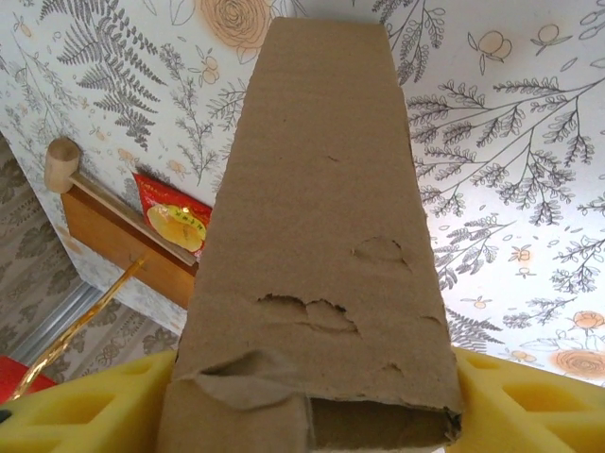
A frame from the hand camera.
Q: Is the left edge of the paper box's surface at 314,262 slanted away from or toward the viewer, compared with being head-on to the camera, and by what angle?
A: 5° toward the viewer
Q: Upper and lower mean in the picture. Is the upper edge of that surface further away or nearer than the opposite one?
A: further away
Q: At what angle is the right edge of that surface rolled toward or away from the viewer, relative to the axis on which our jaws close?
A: 4° away from the viewer
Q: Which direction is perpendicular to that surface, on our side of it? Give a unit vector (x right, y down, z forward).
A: (0.05, -0.61, -0.79)
